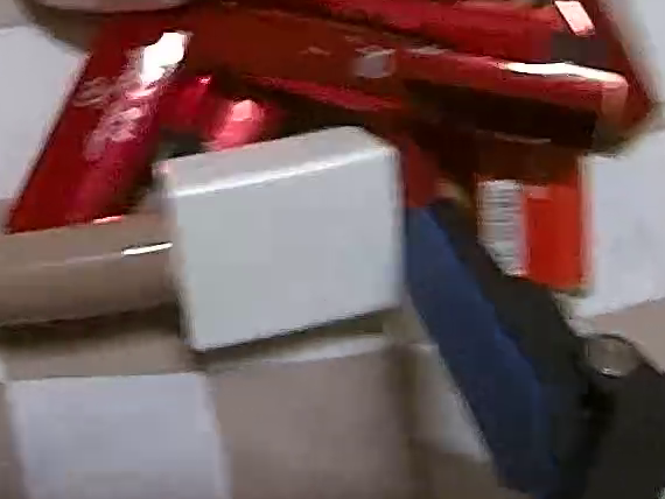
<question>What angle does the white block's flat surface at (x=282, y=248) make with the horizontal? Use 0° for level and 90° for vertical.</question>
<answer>21°</answer>
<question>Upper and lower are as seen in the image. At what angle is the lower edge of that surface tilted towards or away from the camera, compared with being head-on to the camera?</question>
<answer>18° away from the camera</answer>
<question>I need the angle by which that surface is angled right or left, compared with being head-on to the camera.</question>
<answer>12° right</answer>
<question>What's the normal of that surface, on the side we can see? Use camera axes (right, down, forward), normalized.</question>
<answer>x=0.27, y=0.30, z=-0.92</answer>
